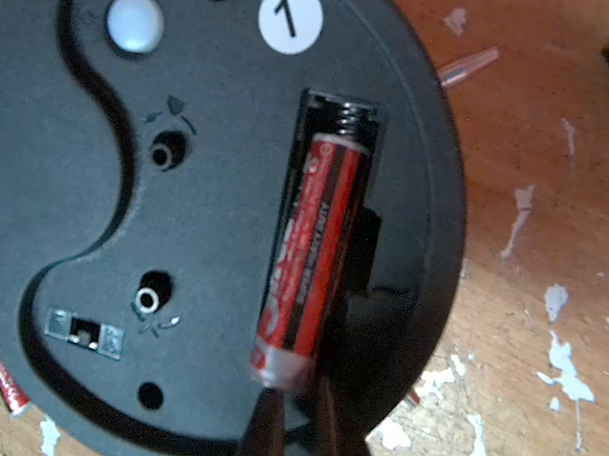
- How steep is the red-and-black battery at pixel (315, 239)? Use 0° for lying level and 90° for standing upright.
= 8°
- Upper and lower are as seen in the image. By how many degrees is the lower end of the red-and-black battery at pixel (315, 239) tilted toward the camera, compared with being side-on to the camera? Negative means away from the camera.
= -11
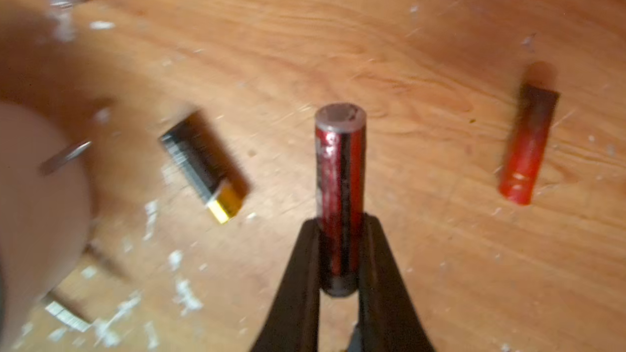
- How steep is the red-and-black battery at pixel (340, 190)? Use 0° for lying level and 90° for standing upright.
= 4°
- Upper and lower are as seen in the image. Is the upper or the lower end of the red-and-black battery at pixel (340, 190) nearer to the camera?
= the upper end
